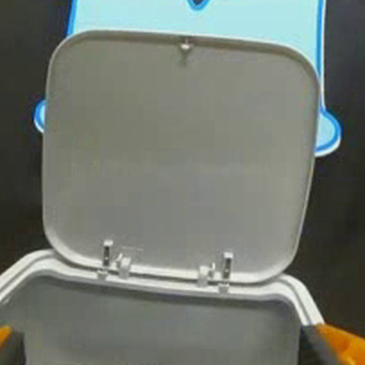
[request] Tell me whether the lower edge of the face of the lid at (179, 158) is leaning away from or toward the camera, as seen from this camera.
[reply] away
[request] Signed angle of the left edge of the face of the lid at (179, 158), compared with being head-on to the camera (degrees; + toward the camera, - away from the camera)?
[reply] -4
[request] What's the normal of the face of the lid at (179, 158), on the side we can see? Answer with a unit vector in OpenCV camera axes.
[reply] (-0.06, 0.33, -0.94)
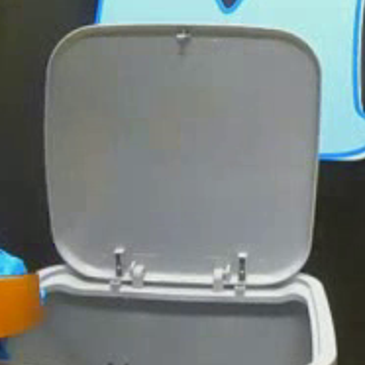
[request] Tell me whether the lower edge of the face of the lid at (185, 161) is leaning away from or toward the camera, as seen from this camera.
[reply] away
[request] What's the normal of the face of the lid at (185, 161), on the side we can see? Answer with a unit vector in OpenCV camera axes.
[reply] (-0.16, 0.23, -0.96)
